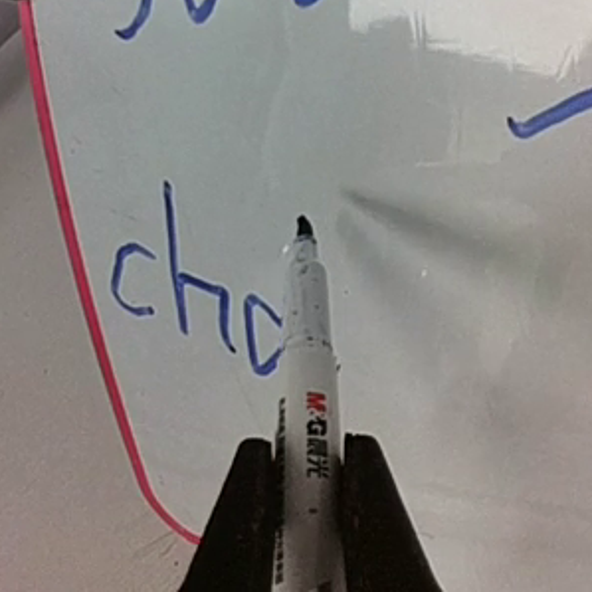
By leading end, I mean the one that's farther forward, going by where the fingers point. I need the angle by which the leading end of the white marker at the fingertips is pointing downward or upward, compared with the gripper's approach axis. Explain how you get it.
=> Ends: upper [307, 216]; lower [310, 591]
Axis, lower to upper (right, down, forward): x=0.01, y=-0.66, z=0.75
Fingers: x=0.02, y=-0.66, z=0.75
Result: 0°
